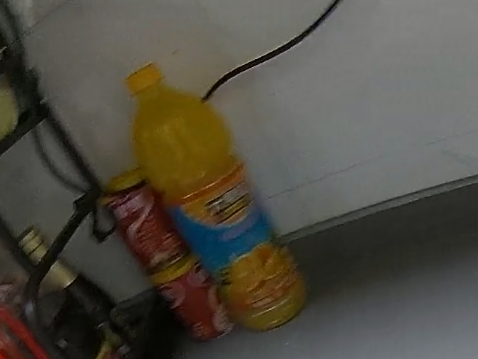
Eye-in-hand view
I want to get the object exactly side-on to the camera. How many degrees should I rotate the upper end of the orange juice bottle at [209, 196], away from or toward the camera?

turn it 14 degrees away from the camera

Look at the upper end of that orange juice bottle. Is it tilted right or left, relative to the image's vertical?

left

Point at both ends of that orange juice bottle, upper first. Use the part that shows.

[139, 69] and [283, 325]

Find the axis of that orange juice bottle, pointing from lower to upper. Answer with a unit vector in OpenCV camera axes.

[-0.46, -0.86, -0.23]

